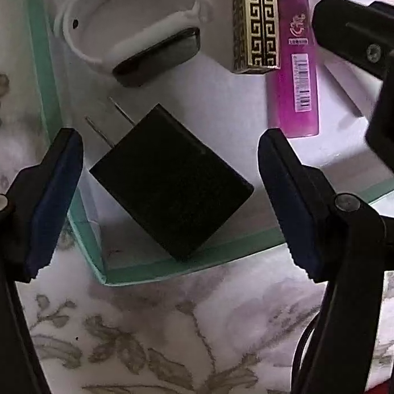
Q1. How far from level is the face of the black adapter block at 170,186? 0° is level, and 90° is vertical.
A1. 4°.

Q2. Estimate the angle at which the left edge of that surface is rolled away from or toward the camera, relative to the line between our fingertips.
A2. 2° toward.

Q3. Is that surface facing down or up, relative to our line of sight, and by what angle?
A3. 9° down.

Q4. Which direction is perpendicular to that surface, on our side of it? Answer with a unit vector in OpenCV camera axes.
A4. x=0.13, y=0.19, z=-0.97

